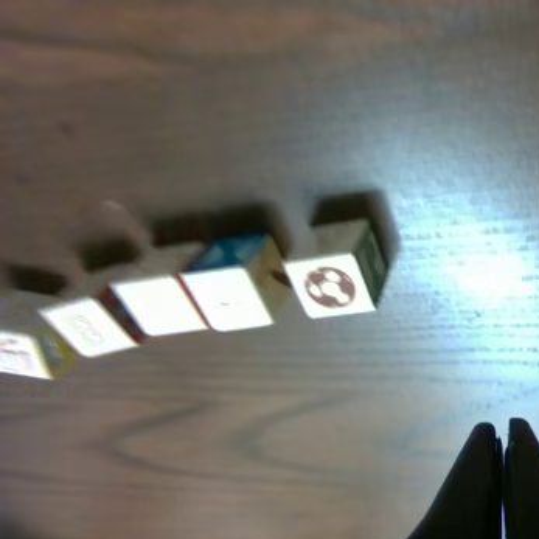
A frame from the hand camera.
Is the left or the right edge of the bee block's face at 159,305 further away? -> The left edge
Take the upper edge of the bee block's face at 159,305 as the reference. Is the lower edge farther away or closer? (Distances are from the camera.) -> Farther away
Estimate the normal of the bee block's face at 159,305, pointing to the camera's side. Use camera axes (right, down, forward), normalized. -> [-0.37, 0.51, -0.78]
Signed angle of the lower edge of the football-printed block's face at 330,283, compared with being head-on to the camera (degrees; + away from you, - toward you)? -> 35
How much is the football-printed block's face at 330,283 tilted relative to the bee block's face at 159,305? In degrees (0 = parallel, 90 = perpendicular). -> 2°
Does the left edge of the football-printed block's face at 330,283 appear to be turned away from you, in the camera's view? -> Yes
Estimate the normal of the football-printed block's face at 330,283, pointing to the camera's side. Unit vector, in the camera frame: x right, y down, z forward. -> [-0.38, 0.53, -0.76]
